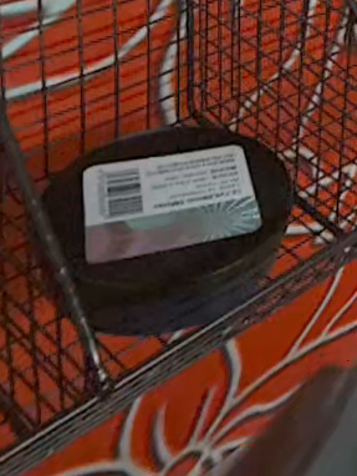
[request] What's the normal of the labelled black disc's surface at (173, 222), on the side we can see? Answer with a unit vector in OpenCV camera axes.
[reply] [-0.06, -0.72, -0.69]
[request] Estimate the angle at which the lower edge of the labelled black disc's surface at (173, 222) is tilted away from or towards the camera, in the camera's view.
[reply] 47° towards the camera
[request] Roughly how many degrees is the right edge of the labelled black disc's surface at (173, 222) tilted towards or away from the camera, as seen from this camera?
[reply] 5° towards the camera
